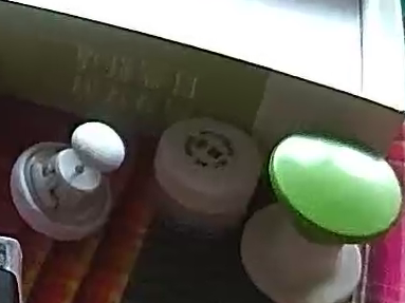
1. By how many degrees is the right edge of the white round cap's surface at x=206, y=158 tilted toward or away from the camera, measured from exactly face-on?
away from the camera by 14 deg
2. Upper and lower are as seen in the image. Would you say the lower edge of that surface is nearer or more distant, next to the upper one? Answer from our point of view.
nearer
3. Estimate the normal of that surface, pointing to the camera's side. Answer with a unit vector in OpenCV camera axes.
(0.17, -0.66, -0.73)
